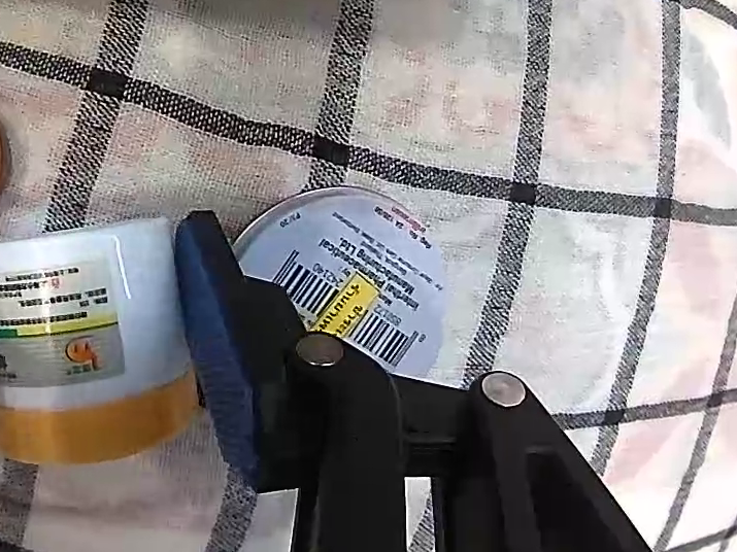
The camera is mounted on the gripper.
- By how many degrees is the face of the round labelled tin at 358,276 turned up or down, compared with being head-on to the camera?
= down by 10°
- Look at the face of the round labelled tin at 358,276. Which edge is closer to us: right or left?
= left
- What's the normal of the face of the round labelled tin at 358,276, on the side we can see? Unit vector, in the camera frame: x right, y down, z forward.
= (0.34, 0.17, -0.92)
